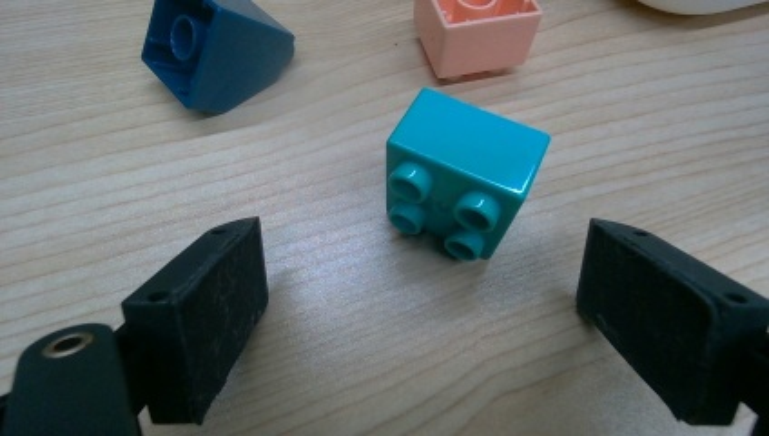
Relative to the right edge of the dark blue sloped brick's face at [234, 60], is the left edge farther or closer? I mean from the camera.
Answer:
closer
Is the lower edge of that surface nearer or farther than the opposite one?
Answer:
farther
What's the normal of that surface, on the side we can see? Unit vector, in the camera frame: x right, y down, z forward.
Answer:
[0.67, 0.66, -0.34]
